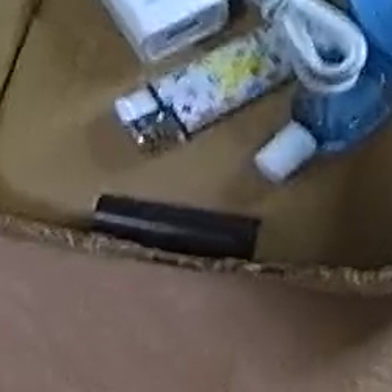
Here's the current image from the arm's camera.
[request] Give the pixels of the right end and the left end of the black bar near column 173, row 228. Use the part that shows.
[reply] column 257, row 242 and column 89, row 211
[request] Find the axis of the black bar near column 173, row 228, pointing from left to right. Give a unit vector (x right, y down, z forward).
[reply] x=0.98, y=0.20, z=-0.07
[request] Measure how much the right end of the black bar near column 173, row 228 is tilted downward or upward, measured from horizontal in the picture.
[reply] 10 deg down
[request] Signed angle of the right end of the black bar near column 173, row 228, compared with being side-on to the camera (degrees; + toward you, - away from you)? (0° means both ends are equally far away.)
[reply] 5
